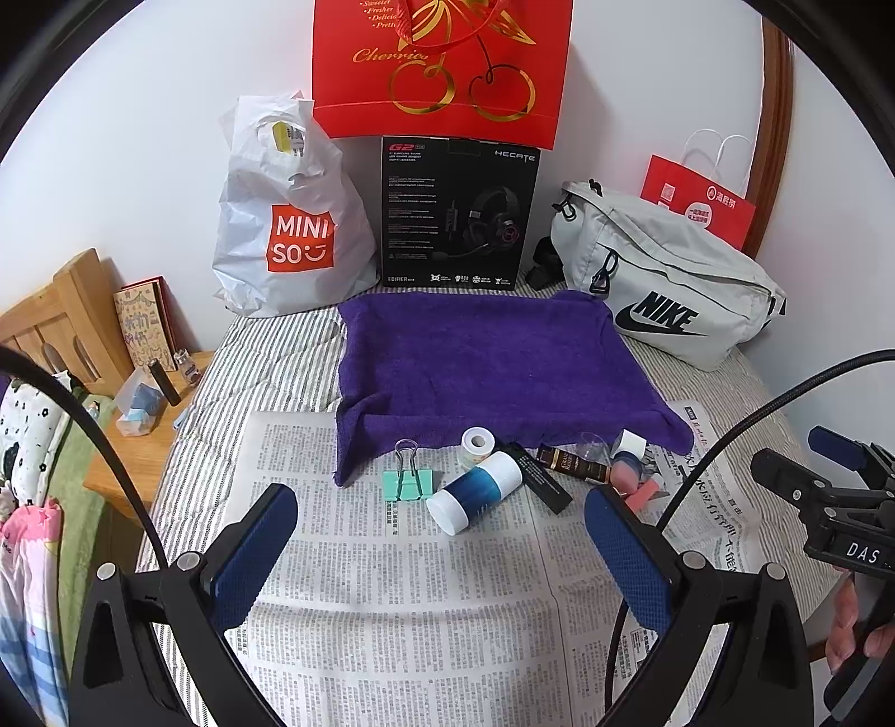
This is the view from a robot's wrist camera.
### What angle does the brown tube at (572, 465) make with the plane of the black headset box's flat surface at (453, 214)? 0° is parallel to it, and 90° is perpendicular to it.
27 degrees

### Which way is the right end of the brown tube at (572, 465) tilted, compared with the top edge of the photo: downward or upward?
Down

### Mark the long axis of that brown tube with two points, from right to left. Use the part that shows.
(608, 477) and (536, 452)

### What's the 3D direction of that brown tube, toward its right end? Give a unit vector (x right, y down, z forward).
(0.92, 0.31, -0.24)

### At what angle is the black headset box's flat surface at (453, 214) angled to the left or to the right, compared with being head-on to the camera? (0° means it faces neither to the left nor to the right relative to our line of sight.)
Right by 6 degrees

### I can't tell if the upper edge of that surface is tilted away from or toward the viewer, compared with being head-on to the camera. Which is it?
Toward

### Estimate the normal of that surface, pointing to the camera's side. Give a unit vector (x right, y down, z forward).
(0.08, 0.68, -0.73)

